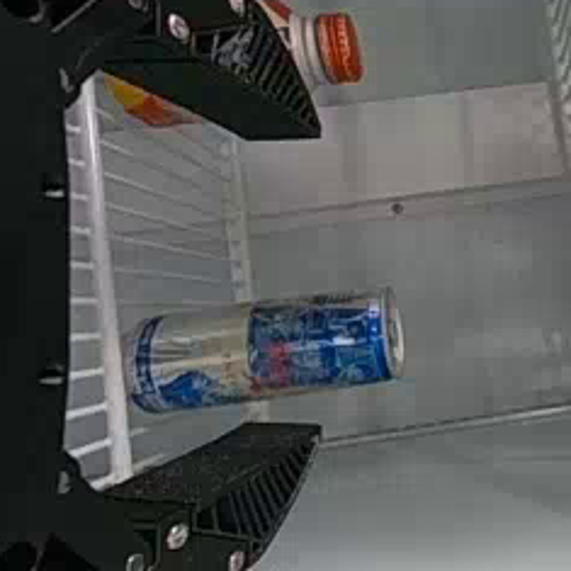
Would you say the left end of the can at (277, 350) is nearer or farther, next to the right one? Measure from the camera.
Farther
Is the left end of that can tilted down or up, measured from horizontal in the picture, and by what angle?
7 degrees down
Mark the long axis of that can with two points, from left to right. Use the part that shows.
(125, 368) and (402, 335)
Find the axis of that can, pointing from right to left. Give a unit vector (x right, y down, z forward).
x=-0.93, y=0.12, z=0.36
